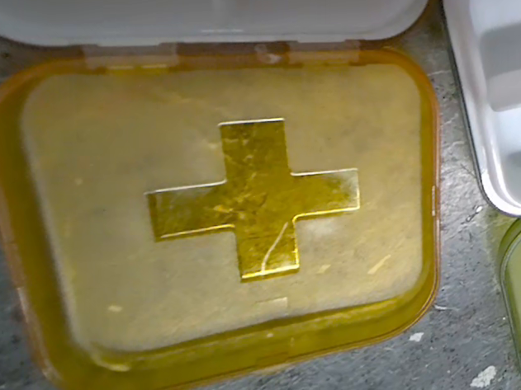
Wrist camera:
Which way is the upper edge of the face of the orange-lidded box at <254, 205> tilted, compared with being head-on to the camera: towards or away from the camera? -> towards
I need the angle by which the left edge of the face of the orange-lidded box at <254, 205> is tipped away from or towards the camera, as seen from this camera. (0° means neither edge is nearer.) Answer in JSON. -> {"direction": "away", "degrees": 6}
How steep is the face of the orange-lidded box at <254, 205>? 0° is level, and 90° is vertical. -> 4°
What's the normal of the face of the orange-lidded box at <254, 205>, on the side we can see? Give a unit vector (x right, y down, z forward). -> [-0.08, 0.54, -0.84]
